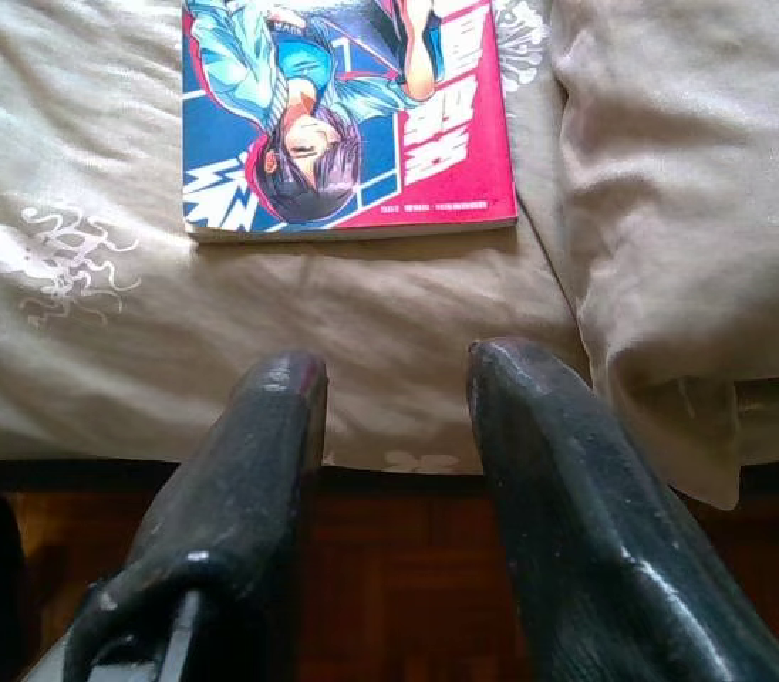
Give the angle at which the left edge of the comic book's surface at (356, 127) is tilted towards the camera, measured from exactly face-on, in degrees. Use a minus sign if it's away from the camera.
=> 2
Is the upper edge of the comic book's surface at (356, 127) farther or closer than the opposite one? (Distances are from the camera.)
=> farther
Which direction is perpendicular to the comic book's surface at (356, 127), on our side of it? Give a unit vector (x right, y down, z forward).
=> (0.08, -0.13, -0.99)
